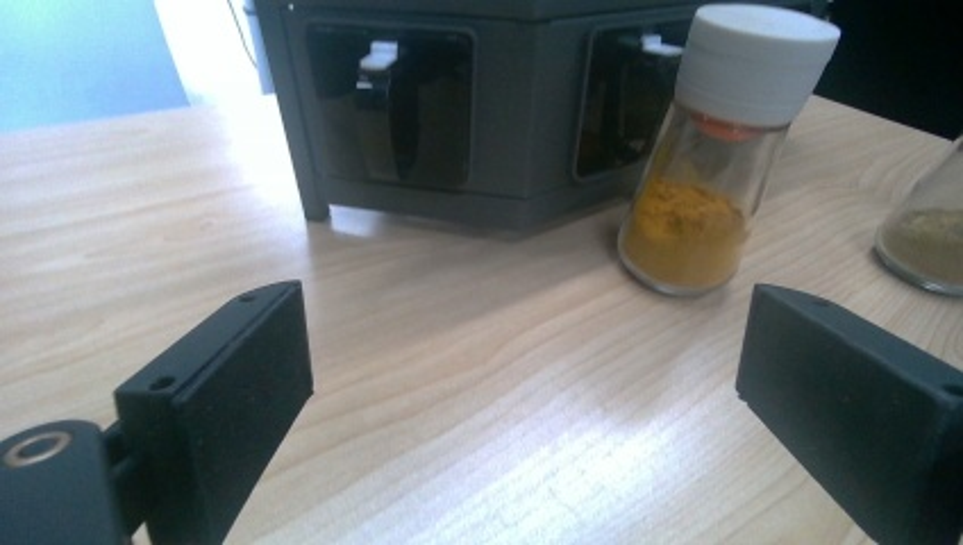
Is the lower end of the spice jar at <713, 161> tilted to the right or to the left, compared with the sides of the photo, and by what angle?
Left by 21°

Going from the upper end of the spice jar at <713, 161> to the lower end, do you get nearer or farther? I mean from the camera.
Farther

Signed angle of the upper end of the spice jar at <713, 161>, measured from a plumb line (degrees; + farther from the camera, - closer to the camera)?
1

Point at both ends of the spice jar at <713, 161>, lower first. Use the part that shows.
<662, 290> and <772, 7>

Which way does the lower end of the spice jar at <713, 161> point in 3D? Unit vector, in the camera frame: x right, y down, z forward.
x=-0.06, y=0.77, z=0.64

